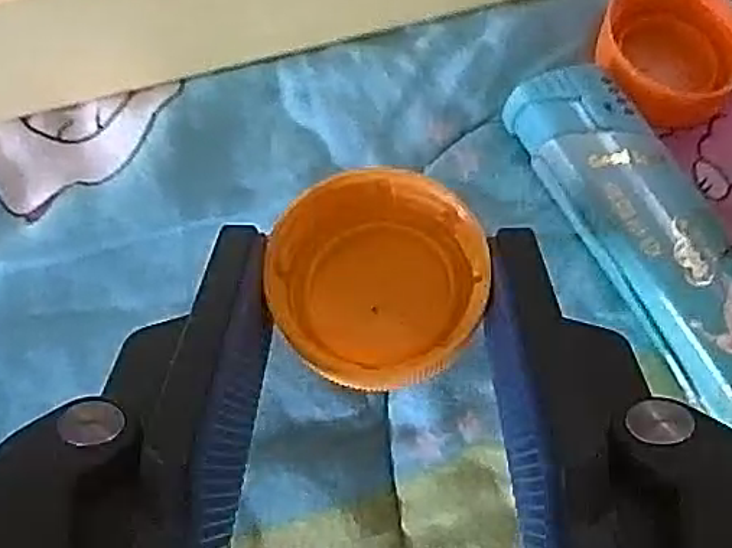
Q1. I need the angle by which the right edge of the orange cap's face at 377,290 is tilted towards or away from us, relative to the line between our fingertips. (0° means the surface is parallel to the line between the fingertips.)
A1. Away from us by 2°

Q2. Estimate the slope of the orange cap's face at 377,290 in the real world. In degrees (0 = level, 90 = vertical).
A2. 19°

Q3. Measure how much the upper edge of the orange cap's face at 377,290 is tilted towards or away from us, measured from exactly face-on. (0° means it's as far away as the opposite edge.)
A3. Away from us by 4°

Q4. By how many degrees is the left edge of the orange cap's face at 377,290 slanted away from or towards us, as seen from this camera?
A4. Towards us by 3°

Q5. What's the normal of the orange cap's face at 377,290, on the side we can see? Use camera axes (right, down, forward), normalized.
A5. [0.04, -0.09, -0.99]

